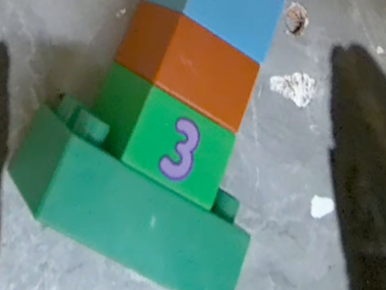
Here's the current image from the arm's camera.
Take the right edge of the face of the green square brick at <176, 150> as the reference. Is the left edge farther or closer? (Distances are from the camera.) closer
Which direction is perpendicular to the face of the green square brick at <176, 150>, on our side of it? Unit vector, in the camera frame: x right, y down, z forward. [0.47, 0.24, -0.85]
